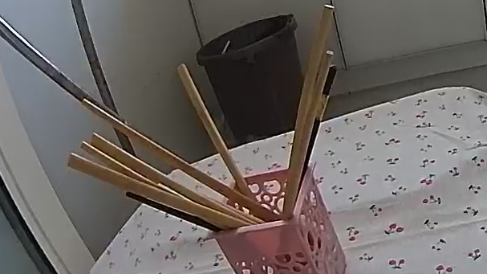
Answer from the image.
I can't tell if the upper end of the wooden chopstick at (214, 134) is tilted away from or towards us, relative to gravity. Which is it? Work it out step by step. Ends: upper (179, 64); lower (253, 202)
Axis, lower to upper (right, down, forward): [-0.51, -0.82, 0.25]
Up: [-0.37, -0.85, -0.38]
Result: away from us
